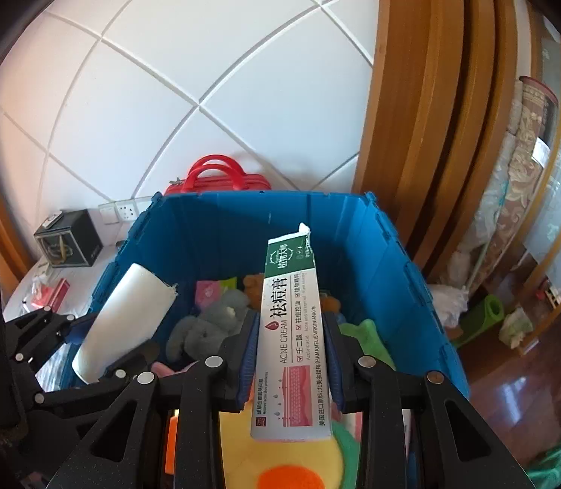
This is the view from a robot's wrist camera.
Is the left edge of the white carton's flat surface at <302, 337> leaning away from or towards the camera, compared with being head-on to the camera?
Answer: Away from the camera.
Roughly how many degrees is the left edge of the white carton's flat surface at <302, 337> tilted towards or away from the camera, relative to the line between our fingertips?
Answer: 13° away from the camera.
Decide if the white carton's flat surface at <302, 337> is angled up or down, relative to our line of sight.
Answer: Up.
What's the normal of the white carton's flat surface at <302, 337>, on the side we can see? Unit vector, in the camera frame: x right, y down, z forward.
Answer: x=-0.24, y=-0.82, z=-0.51
